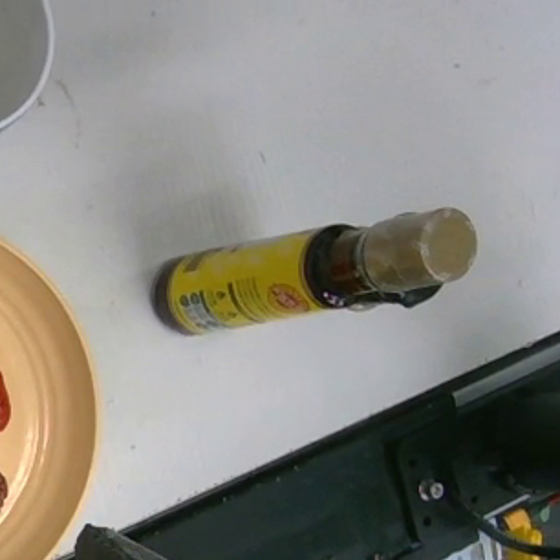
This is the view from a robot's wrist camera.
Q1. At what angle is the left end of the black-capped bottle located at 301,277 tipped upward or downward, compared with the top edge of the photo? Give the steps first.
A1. Ends: left 153,301; right 477,247
Result: 9 degrees down

